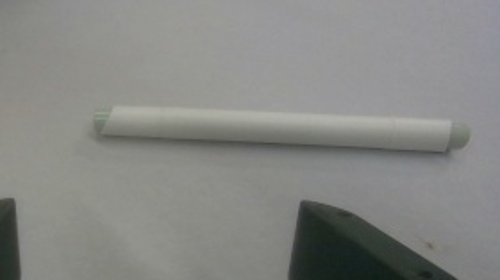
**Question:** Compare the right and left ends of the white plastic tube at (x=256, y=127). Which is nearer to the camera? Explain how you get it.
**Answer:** Ends: left (x=95, y=119); right (x=468, y=139)
Axis, right to left (right, down, forward): x=-0.98, y=-0.08, z=-0.20
Result: Left

